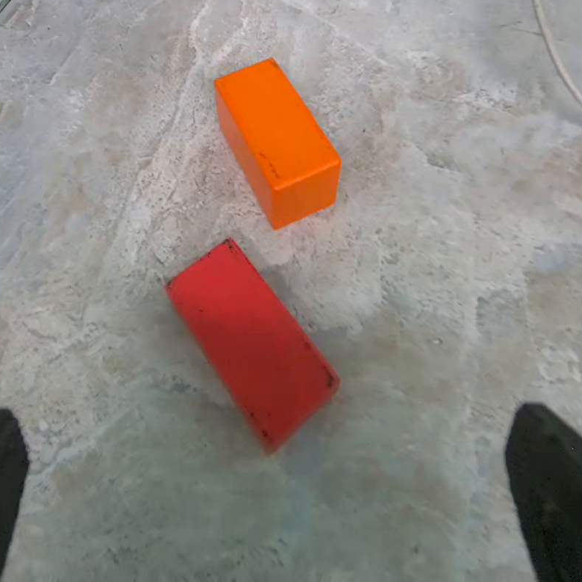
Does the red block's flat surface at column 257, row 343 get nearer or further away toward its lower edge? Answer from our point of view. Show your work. Normal (right, down, forward): x=-0.01, y=-0.43, z=-0.90
Result: Nearer
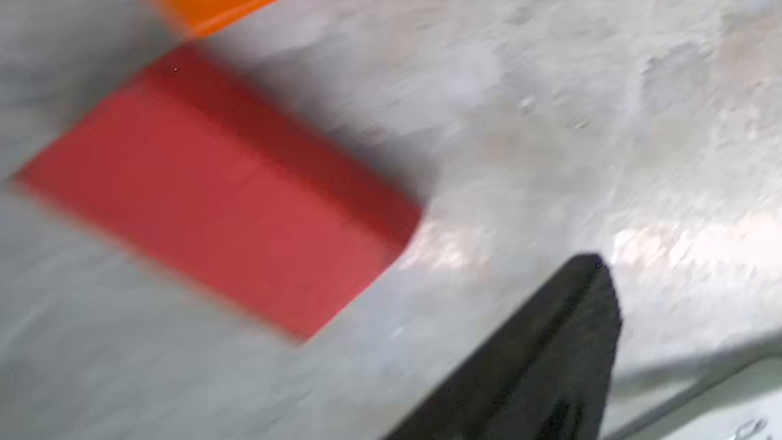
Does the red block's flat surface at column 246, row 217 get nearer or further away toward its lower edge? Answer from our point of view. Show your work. Normal (right, down, forward): x=-0.24, y=0.55, z=-0.80
Result: Further away
